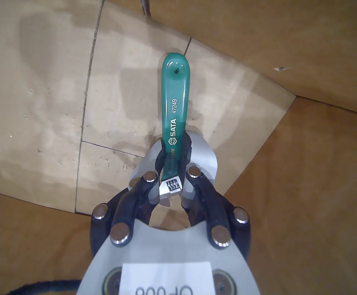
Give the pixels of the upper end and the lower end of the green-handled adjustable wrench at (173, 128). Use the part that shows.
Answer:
(176, 53) and (169, 198)
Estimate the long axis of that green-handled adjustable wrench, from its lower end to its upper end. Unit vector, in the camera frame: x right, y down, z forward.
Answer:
(0.06, -0.90, -0.43)
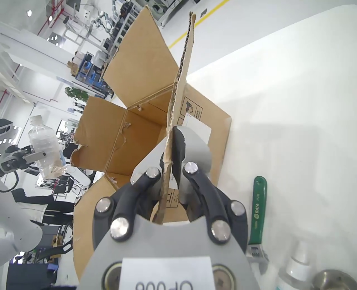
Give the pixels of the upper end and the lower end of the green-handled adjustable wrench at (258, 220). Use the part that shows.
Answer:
(260, 176) and (253, 271)
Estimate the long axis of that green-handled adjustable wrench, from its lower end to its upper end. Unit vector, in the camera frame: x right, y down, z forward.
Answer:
(0.16, -0.97, 0.20)
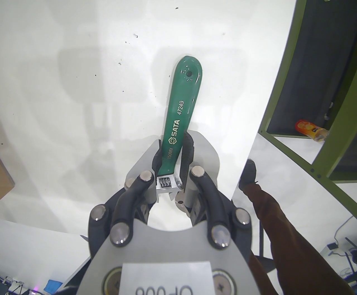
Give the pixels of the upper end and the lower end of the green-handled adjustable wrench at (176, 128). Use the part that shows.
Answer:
(192, 56) and (161, 193)
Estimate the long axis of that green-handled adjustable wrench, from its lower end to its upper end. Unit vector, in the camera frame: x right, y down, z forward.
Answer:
(0.22, -0.86, -0.46)
